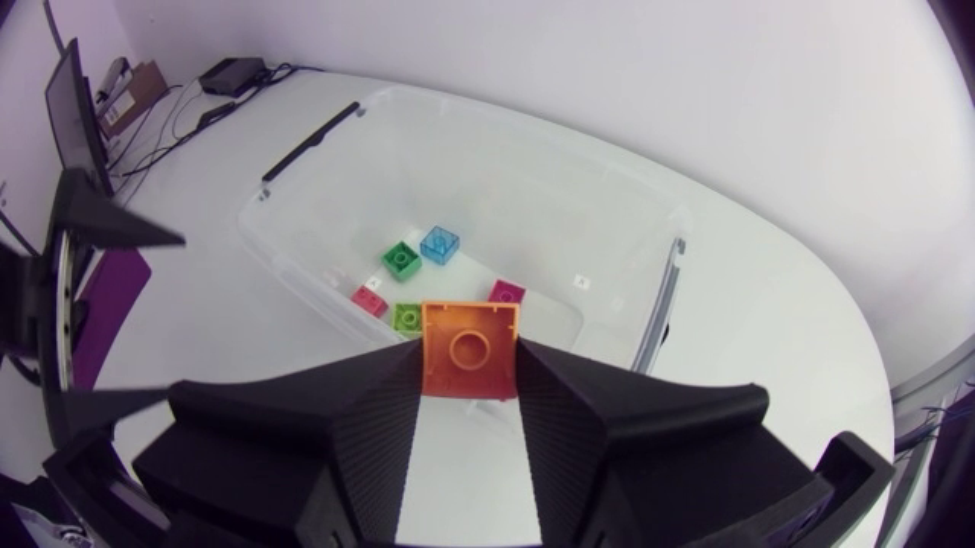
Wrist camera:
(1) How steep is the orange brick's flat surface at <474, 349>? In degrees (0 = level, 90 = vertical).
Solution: 26°
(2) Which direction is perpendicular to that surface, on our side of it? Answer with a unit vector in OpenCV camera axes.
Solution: x=0.03, y=-0.06, z=-1.00
